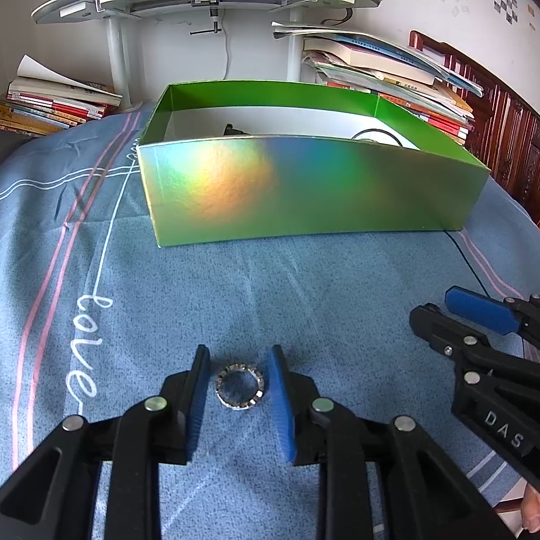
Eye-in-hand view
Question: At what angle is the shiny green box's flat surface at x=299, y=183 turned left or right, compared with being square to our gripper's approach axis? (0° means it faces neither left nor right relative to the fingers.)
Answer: 9° right

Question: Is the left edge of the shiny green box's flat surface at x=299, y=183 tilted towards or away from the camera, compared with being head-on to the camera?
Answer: Towards

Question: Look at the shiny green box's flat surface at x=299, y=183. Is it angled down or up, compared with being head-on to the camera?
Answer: Down

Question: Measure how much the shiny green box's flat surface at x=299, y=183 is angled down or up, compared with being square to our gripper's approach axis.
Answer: 37° down

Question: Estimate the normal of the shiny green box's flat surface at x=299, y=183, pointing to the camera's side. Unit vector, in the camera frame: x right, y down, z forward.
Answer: [0.21, 0.75, -0.62]

